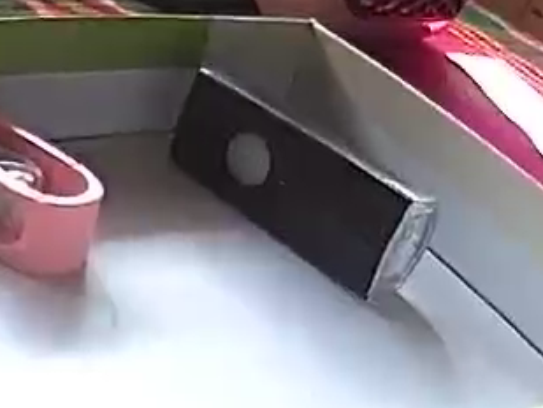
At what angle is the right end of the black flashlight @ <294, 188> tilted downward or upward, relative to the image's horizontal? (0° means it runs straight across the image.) down by 36 degrees
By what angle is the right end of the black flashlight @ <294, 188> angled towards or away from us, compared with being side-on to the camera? towards by 26 degrees
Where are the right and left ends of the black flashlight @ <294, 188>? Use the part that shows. <410, 276> and <176, 105>
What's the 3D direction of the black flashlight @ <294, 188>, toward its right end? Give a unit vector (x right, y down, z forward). x=0.72, y=0.53, z=-0.44
